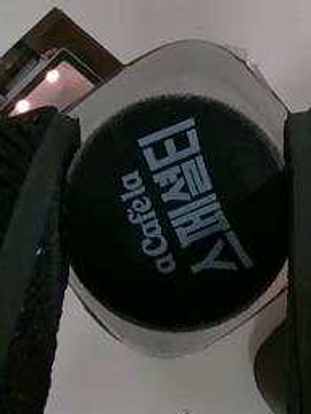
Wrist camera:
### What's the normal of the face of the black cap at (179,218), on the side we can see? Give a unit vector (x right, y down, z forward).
(-0.04, 0.26, -0.96)

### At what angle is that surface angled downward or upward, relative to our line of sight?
down by 16°

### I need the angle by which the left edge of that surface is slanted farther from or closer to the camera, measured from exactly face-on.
0°

